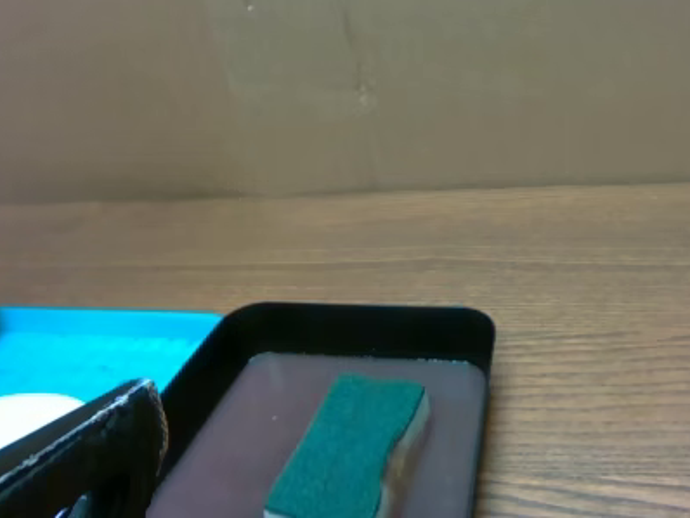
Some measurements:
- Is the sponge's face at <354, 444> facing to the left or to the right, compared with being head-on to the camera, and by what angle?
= 13 degrees left
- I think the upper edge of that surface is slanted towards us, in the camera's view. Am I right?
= no
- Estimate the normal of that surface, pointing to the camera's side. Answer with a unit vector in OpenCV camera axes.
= [-0.17, -0.86, -0.48]
